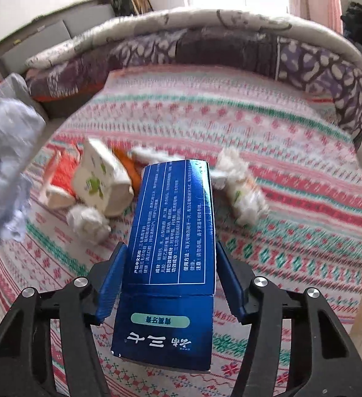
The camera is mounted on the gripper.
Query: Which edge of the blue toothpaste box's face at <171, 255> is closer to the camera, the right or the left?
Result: The right edge.
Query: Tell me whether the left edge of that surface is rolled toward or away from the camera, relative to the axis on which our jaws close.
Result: Away from the camera.
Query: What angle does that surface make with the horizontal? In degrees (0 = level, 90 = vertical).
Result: 12 degrees.
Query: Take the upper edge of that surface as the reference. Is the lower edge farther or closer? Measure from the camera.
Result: Closer.
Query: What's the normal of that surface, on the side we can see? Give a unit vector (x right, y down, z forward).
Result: [-0.22, -0.64, -0.74]
